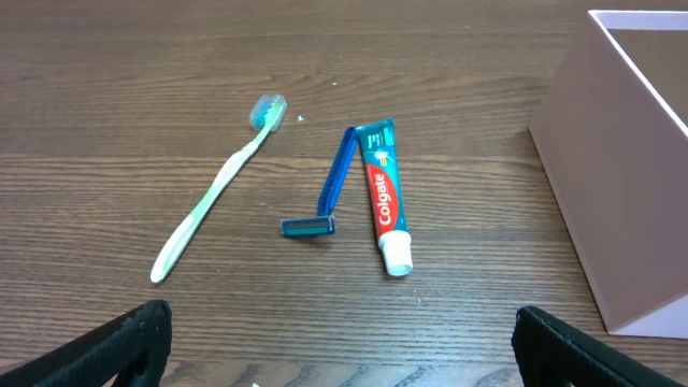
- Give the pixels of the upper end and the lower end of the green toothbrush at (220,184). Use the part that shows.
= (284,98) and (149,280)
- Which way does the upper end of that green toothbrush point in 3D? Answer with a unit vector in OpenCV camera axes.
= [0.36, -0.75, 0.56]
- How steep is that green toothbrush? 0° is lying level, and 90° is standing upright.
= 2 degrees.
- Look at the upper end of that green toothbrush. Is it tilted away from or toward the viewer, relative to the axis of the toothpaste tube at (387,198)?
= Toward.
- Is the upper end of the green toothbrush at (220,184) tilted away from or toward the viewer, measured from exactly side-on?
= Away.
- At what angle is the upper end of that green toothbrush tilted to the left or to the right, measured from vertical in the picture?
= Right by 37 degrees.
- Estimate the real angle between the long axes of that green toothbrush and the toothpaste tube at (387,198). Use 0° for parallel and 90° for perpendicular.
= 24 degrees.
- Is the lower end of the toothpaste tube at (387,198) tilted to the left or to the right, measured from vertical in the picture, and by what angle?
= Right by 9 degrees.
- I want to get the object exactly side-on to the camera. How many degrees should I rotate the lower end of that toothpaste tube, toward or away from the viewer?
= Turn it away from the viewer by 40 degrees.
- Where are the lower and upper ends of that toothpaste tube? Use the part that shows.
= (400,276) and (374,121)
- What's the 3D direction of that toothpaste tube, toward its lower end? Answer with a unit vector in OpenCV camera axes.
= [0.05, 0.77, -0.63]
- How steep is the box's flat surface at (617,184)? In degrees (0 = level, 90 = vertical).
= 90 degrees.
